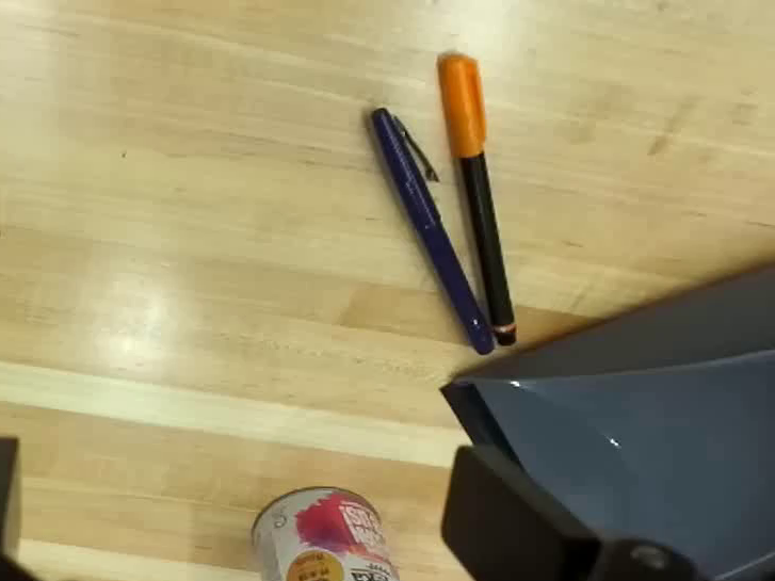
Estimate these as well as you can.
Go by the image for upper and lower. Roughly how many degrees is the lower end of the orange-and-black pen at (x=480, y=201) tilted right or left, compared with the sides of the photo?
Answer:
10 deg right
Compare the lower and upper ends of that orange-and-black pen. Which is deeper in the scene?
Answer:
lower
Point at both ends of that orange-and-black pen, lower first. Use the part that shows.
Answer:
(x=506, y=345) and (x=453, y=52)
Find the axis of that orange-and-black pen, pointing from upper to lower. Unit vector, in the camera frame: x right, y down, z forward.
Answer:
(0.22, 0.83, 0.51)
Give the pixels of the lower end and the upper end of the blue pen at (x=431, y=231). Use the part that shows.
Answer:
(x=487, y=353) and (x=376, y=109)
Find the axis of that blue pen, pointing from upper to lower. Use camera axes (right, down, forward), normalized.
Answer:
(0.38, 0.77, 0.51)
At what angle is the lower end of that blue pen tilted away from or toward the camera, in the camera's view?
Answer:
29 deg away
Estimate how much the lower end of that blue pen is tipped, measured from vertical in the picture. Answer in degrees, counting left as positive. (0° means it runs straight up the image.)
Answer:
-25
